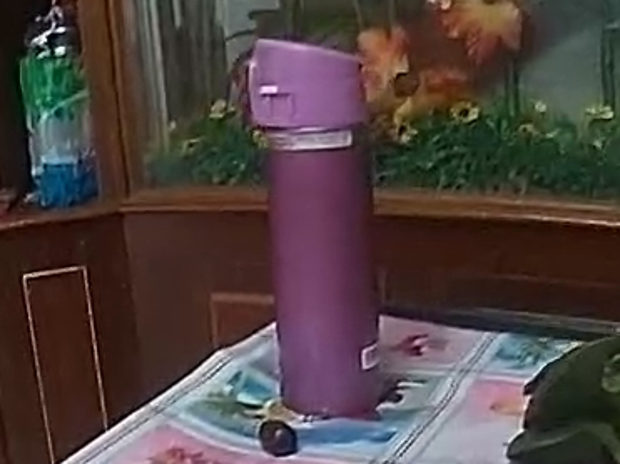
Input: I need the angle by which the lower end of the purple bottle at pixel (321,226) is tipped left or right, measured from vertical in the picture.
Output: Right by 4 degrees
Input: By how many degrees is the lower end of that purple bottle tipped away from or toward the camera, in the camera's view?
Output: Away by 12 degrees
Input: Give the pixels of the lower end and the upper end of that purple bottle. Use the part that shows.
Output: (334,416) and (304,37)
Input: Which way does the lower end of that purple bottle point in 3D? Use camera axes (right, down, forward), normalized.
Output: x=0.07, y=0.98, z=0.20
